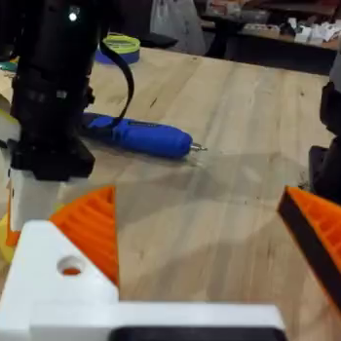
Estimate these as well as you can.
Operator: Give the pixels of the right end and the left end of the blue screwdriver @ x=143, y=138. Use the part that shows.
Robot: x=205, y=151 and x=81, y=125
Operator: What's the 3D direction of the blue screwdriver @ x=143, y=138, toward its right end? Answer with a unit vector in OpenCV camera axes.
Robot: (0.96, 0.22, -0.15)
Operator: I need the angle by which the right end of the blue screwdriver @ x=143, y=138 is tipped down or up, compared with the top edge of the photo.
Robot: 12 degrees down
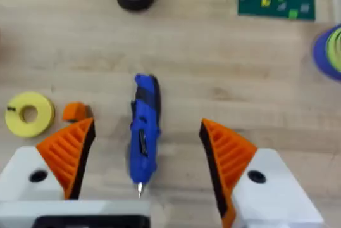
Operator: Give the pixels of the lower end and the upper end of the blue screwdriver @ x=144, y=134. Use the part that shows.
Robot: x=139, y=197 and x=150, y=75
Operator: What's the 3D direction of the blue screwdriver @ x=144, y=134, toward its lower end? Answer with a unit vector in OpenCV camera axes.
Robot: (-0.06, 0.98, -0.21)
